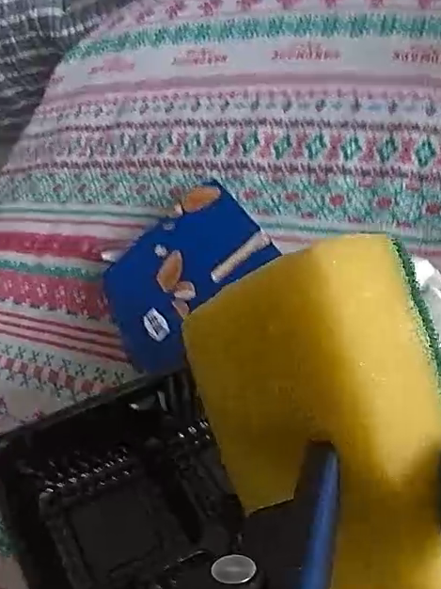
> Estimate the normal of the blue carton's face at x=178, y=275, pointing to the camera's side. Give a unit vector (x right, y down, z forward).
x=-0.41, y=-0.45, z=-0.80
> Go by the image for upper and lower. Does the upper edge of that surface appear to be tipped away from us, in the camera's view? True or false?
True.
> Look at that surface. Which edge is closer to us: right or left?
Right.
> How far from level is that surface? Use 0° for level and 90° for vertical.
1 degree.
